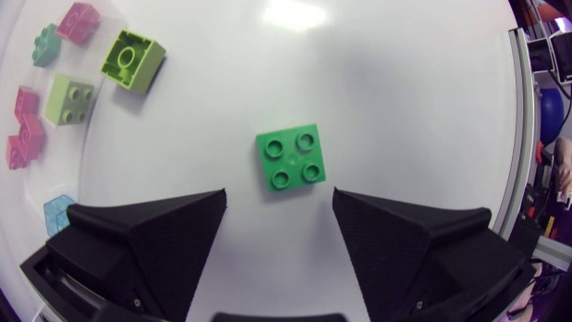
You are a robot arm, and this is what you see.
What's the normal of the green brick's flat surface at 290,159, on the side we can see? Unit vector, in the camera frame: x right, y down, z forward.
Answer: x=0.10, y=0.14, z=-0.99
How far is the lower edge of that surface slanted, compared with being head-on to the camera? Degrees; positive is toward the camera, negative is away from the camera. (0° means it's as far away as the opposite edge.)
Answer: -8
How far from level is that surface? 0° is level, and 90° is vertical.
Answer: 2°
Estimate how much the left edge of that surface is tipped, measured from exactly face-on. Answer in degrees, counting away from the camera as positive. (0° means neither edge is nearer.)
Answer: -7
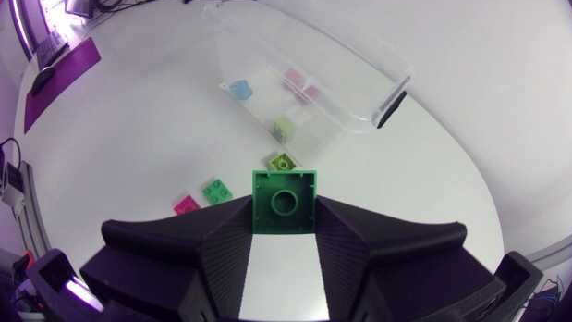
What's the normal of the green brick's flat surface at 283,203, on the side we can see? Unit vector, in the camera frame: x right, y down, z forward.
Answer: x=0.06, y=-0.13, z=-0.99
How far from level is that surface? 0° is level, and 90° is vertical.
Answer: 19°
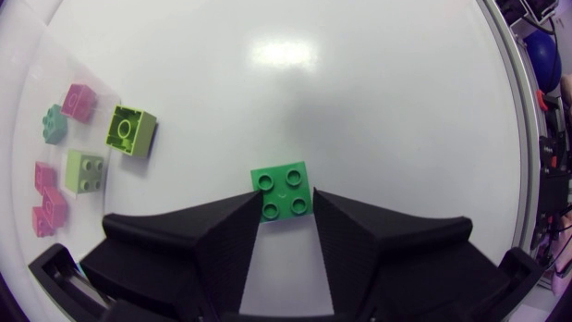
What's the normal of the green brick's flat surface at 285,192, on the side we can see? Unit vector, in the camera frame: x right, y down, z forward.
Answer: x=0.00, y=-0.02, z=-1.00
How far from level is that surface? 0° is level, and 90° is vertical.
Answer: 3°
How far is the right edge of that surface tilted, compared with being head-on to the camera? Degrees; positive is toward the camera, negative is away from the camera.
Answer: 1
